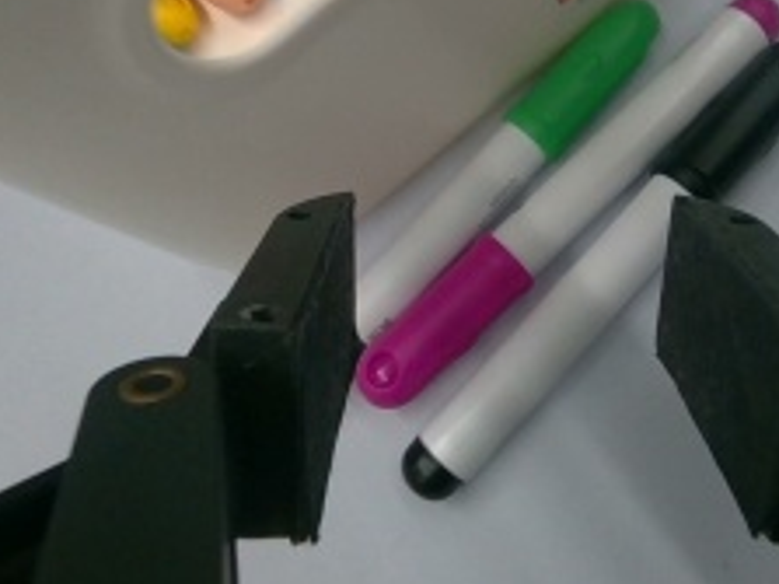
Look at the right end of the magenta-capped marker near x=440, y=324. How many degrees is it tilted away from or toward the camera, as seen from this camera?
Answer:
toward the camera by 1°
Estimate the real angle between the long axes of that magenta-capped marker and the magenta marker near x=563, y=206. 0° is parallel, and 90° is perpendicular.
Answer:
0°
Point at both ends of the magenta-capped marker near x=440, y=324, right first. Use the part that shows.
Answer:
x=511, y=256 and x=367, y=395
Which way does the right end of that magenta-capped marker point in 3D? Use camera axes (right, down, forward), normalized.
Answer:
(0.72, -0.69, -0.03)
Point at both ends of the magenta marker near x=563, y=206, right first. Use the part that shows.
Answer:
x=772, y=0 and x=368, y=397
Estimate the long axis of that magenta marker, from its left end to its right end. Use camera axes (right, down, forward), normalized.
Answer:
(0.72, -0.69, -0.03)
